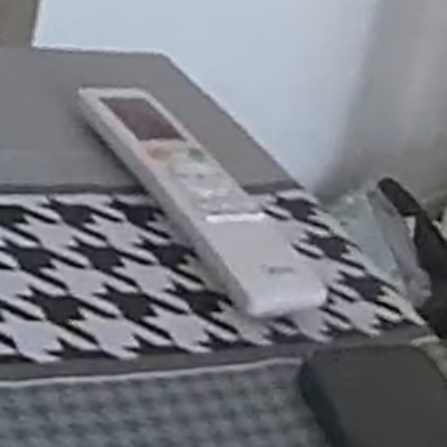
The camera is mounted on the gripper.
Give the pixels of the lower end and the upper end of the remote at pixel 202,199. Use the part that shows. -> 305,327 and 89,78
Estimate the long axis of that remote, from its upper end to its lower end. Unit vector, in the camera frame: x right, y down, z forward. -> [0.53, 0.55, -0.65]
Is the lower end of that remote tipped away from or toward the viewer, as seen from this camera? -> toward
